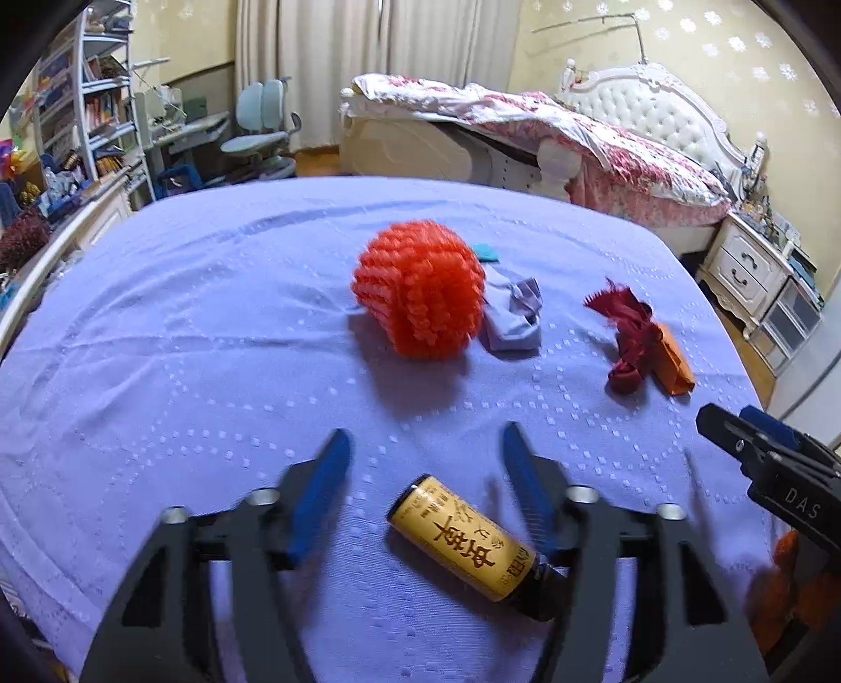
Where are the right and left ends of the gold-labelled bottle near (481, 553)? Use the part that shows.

(561, 608) and (404, 491)

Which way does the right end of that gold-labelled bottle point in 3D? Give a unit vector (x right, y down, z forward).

[0.74, 0.56, -0.36]

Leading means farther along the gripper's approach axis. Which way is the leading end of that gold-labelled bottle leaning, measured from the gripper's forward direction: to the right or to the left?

Left.

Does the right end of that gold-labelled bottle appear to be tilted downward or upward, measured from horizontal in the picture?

Down.

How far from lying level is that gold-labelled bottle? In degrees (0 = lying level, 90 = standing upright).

4°.

